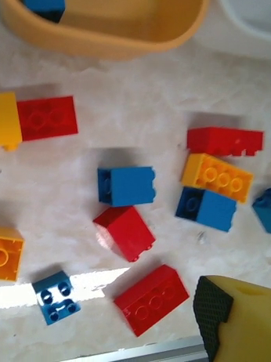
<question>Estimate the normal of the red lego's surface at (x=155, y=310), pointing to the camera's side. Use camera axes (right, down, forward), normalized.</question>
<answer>x=0.44, y=-0.02, z=-0.90</answer>
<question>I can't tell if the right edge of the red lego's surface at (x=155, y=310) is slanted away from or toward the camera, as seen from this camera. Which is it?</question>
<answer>Away from the camera.</answer>
